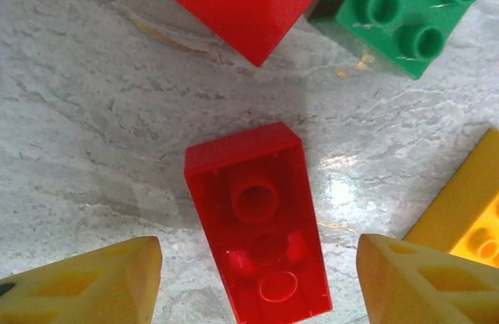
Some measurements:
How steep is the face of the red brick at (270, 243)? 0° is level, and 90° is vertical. 2 deg.
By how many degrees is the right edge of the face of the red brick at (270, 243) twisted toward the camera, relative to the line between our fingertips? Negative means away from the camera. -12
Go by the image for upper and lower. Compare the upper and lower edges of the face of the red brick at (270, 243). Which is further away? The lower edge.
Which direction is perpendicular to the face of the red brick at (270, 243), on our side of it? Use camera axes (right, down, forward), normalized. x=0.18, y=0.37, z=-0.91
